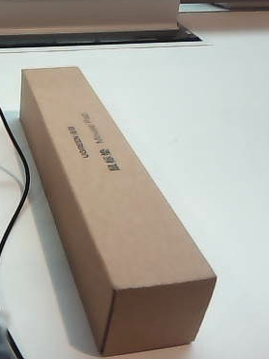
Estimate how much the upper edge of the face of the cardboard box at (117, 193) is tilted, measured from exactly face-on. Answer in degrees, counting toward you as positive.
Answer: -49
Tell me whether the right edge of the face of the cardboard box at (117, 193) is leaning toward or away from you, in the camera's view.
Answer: Away from me
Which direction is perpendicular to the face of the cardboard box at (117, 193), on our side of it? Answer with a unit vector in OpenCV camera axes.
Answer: x=0.18, y=-0.76, z=-0.62
